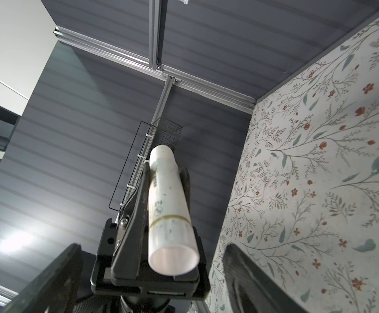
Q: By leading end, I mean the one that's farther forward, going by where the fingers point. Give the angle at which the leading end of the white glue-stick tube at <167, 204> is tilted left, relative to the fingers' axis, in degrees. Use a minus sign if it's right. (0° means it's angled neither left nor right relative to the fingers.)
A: 1
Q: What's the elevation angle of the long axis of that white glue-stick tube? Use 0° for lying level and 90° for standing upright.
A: 14 deg
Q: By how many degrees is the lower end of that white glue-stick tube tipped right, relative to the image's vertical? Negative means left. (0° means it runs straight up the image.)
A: 6
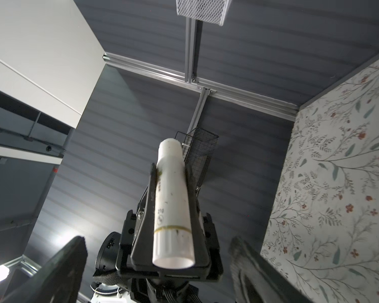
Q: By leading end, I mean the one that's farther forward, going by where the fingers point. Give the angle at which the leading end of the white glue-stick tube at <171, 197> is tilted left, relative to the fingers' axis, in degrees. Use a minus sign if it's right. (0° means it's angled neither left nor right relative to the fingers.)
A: -3
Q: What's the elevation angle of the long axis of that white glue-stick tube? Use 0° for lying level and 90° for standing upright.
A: 20 deg
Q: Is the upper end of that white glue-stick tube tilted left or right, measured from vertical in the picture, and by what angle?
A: 1 deg left
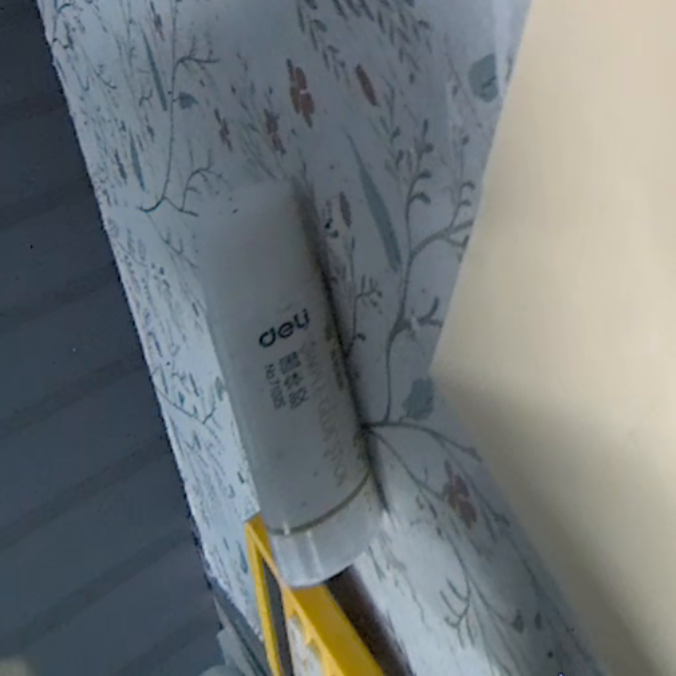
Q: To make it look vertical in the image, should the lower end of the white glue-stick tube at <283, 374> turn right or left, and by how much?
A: turn it 13 deg left
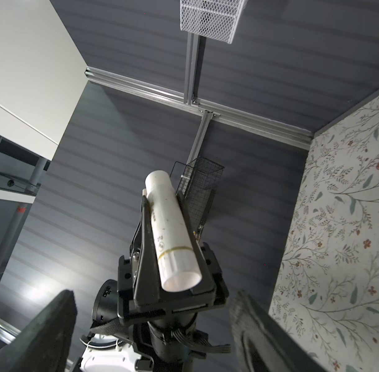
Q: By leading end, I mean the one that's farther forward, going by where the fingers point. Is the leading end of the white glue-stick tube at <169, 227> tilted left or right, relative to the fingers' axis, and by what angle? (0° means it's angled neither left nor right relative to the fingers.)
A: 10 deg left
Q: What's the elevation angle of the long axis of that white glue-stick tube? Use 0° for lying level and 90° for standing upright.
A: 30 deg
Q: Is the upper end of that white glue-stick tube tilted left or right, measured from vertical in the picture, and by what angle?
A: 15 deg left
